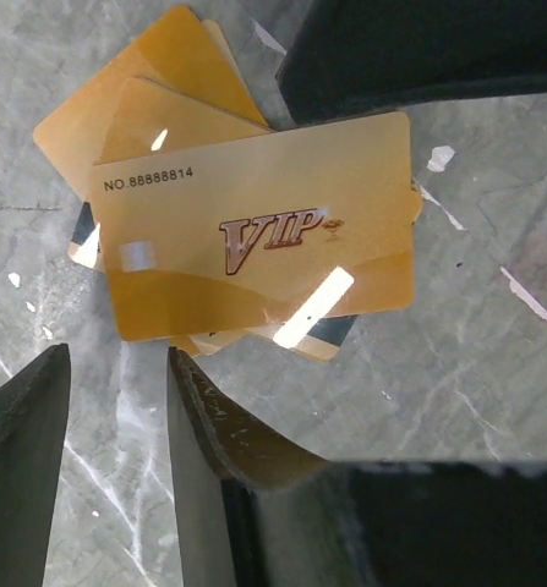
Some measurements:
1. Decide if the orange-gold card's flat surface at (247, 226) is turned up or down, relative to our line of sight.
Down
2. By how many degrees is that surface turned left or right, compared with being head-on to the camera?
5° right
